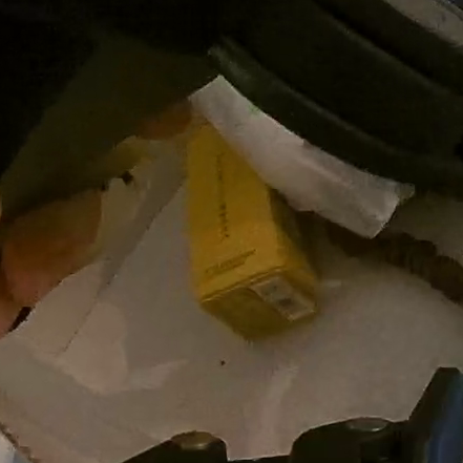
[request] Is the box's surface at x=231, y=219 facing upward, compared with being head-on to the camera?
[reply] Yes.
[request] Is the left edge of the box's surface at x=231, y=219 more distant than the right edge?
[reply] Yes.
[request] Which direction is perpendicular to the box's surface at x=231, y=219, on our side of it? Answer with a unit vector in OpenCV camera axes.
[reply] x=-0.53, y=-0.46, z=-0.71
